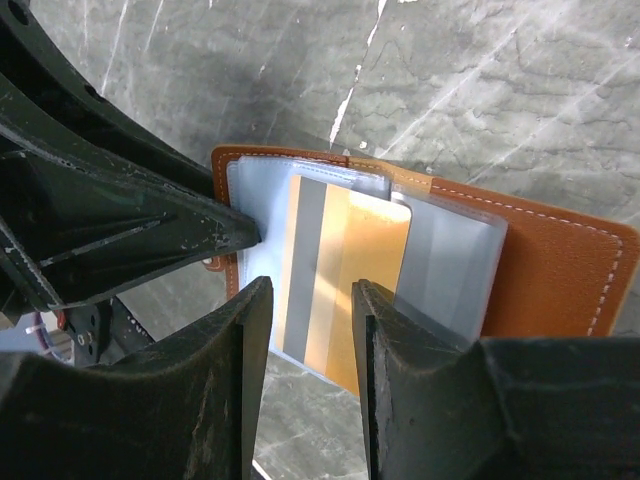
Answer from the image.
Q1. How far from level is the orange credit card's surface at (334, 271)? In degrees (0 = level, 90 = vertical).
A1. 5 degrees.

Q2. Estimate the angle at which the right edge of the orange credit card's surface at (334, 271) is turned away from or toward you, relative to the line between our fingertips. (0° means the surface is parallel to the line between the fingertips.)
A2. Toward me by 32 degrees.

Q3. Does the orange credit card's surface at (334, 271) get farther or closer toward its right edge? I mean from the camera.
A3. Closer.

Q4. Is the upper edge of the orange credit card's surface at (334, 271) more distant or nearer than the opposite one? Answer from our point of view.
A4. Nearer.

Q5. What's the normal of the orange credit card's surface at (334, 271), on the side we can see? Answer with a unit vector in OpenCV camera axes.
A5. (-0.54, 0.25, -0.80)

